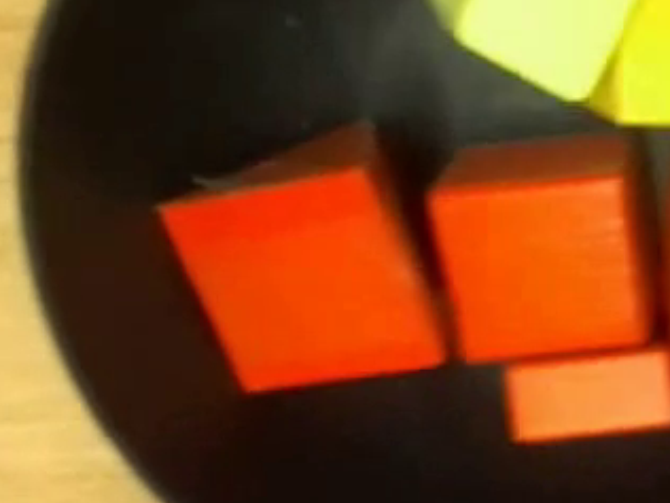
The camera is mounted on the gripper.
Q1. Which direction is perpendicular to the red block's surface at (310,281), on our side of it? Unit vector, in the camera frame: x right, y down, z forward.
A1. [-0.36, 0.42, -0.83]

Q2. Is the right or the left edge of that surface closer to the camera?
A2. Right

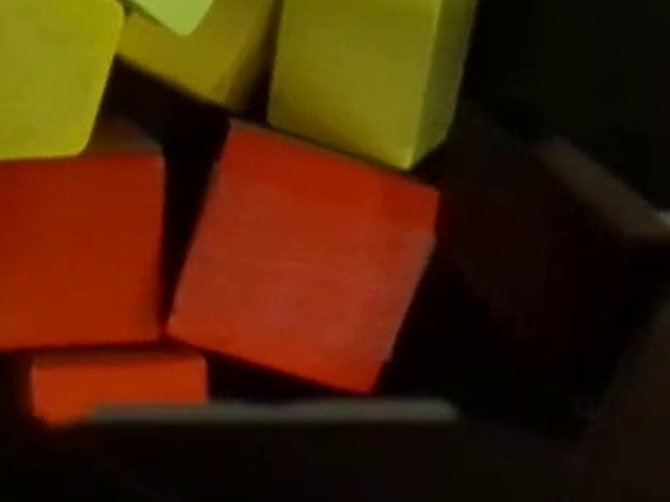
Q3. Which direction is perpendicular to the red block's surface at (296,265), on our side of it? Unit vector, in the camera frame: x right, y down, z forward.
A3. [0.15, 0.22, -0.96]

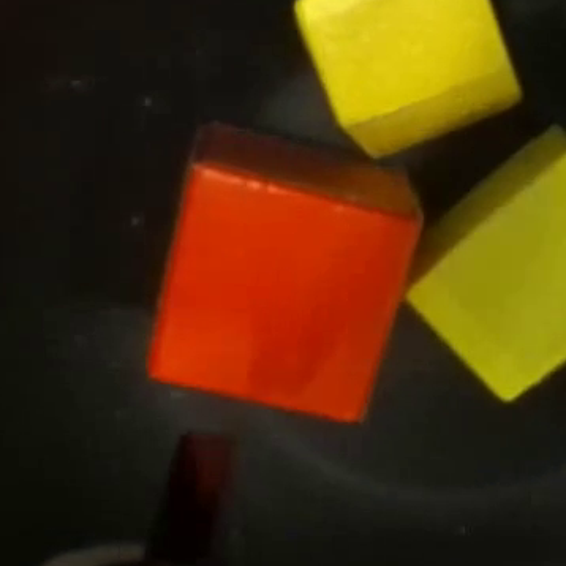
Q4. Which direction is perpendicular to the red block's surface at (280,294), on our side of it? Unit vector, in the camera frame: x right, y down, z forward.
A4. [-0.01, 0.38, -0.92]

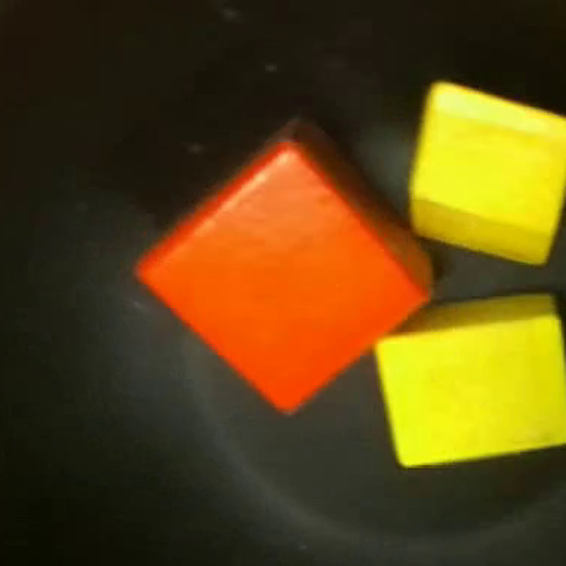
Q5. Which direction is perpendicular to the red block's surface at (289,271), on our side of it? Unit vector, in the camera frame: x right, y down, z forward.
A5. [-0.12, 0.30, -0.95]

